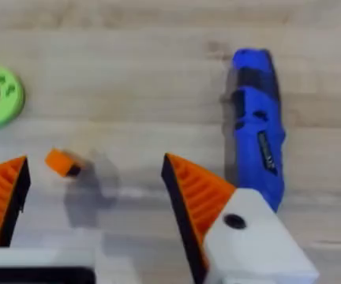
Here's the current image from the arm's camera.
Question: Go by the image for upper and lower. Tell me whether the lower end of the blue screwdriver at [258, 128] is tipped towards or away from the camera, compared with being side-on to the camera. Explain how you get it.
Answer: Ends: lower [263, 210]; upper [253, 46]
Axis, upper to lower (right, down, forward): x=-0.01, y=0.97, z=-0.23
Result: towards

